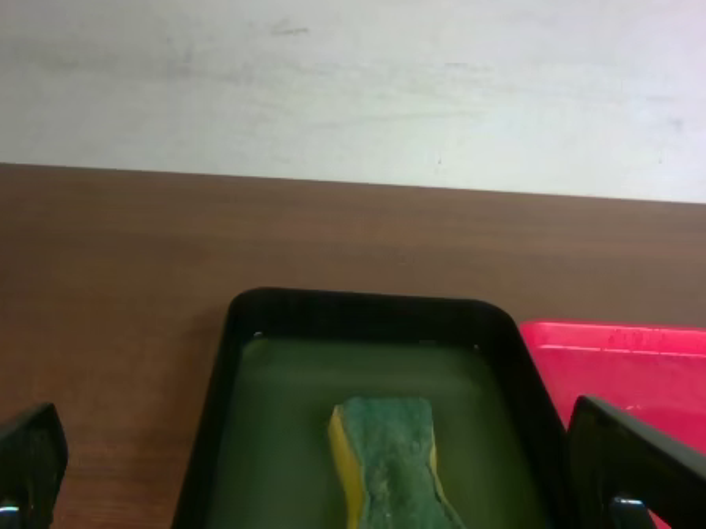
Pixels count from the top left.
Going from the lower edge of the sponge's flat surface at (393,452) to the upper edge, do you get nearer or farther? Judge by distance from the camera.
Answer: farther
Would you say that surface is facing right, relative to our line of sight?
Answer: yep
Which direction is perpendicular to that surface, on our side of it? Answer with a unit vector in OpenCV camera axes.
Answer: x=0.10, y=-0.79, z=-0.60
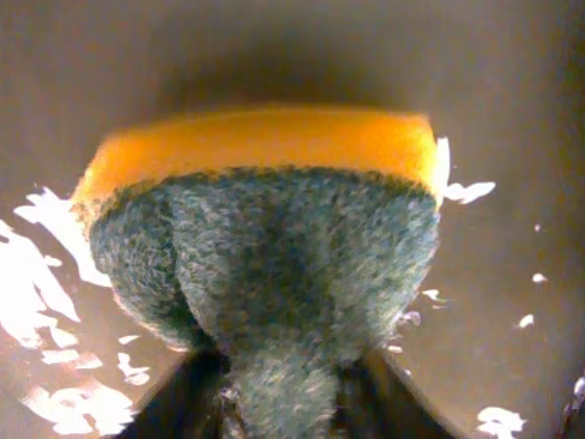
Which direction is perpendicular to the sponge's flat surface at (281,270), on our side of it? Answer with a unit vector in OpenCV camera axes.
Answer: x=0.00, y=0.48, z=-0.88
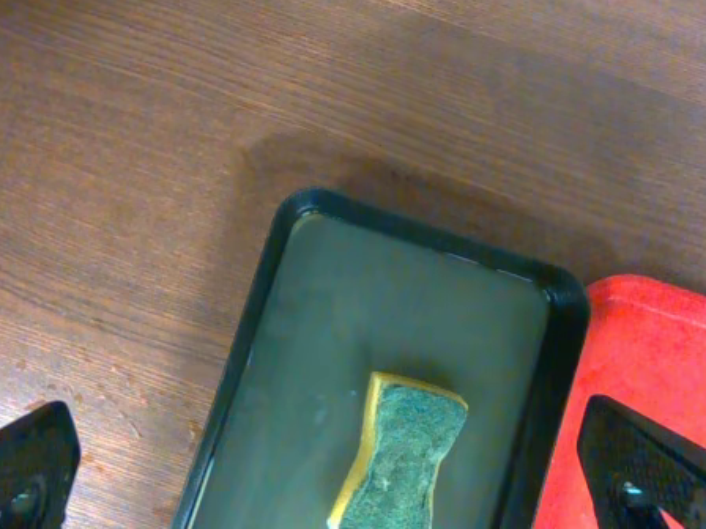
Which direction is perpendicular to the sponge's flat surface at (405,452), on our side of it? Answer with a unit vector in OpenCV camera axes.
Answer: x=0.13, y=-0.09, z=-0.99
